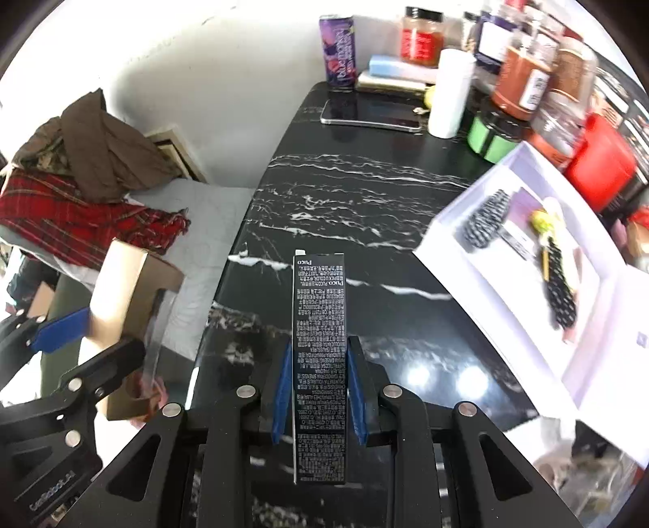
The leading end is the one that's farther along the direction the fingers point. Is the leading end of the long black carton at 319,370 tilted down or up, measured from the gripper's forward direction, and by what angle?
61° up
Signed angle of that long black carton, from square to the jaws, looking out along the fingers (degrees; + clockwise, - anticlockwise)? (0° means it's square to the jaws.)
0
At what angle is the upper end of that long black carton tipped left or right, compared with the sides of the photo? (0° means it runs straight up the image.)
0°
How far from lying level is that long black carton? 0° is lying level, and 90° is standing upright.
7°
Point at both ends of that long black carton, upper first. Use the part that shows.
320,253 and 318,485
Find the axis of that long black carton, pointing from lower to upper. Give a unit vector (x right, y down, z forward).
(0.00, -0.96, 0.29)
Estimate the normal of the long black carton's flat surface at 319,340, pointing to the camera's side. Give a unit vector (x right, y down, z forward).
(-0.03, -0.31, -0.95)
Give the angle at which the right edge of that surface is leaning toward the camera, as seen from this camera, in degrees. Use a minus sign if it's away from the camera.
3
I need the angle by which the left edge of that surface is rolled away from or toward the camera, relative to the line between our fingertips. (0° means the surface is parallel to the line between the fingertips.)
3° away from the camera
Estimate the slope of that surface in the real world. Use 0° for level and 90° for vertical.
7°
